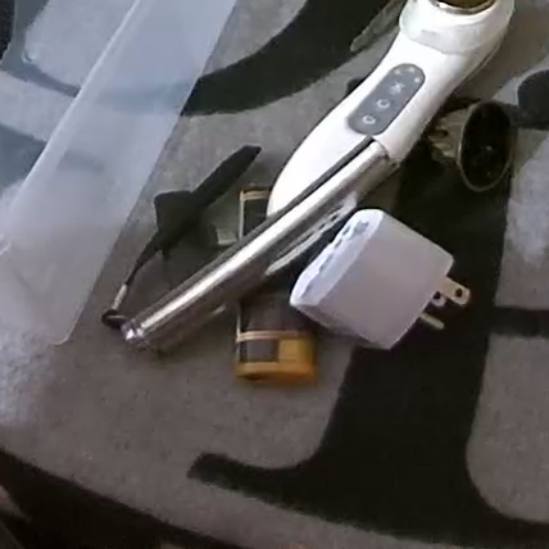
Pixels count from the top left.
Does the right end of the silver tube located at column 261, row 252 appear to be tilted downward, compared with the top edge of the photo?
No
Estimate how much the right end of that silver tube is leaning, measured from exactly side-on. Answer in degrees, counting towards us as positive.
4
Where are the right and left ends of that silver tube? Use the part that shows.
column 383, row 148 and column 133, row 348
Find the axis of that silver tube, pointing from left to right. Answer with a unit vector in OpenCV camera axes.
(0.75, -0.66, -0.07)
